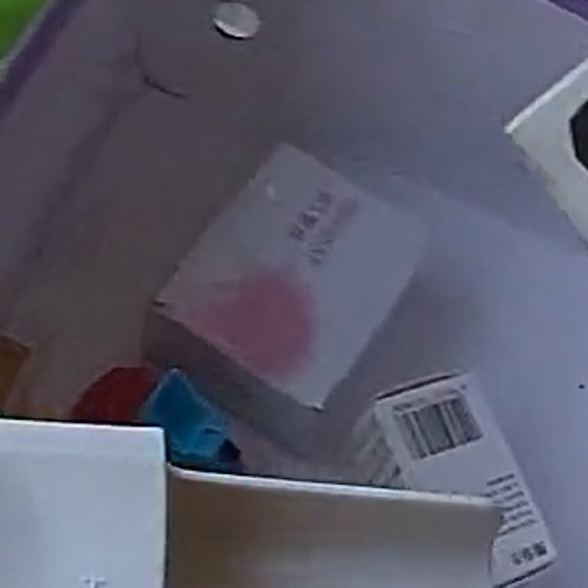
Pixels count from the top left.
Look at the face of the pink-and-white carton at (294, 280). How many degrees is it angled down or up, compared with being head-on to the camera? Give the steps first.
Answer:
Normal (right, down, forward): x=0.23, y=-0.52, z=-0.82
Result: up by 33°
